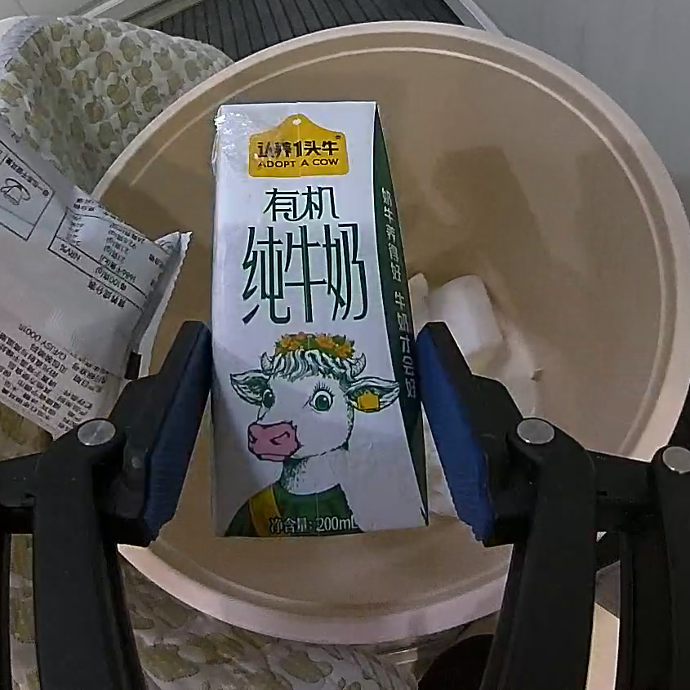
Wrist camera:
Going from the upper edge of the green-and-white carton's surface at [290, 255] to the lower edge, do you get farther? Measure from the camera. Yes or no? no
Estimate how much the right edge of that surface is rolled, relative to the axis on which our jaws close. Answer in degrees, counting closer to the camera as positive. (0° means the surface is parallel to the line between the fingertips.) 0
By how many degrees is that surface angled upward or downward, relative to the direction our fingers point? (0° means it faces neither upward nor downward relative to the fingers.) up by 45°
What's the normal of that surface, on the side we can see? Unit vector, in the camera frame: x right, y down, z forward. (0.08, -0.26, -0.96)
